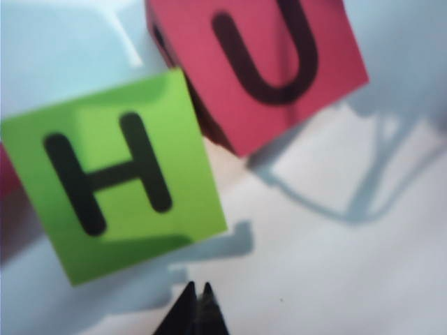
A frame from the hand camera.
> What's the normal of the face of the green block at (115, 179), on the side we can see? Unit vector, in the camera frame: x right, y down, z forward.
x=0.22, y=0.22, z=-0.95
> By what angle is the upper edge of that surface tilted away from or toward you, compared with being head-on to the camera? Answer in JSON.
{"direction": "toward", "degrees": 15}
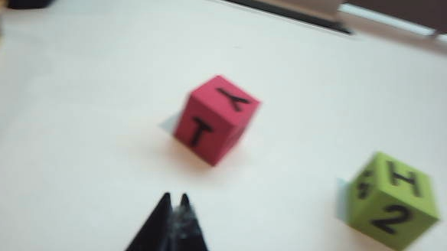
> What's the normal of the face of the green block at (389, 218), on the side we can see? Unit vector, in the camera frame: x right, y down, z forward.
x=-0.31, y=0.54, z=-0.78
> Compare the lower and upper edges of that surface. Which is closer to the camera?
the upper edge
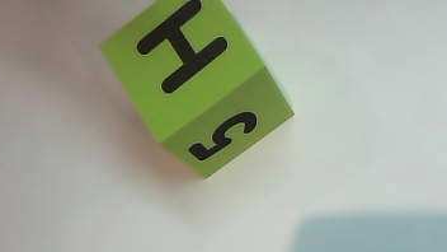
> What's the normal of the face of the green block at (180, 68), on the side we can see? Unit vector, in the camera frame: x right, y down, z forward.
x=-0.33, y=-0.33, z=-0.88
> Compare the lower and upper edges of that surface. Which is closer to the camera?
the lower edge
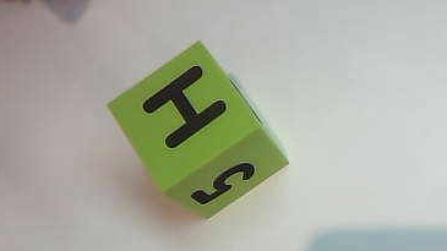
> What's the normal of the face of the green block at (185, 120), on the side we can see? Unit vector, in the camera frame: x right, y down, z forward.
x=-0.34, y=-0.36, z=-0.87
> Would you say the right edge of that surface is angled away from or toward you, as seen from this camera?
toward
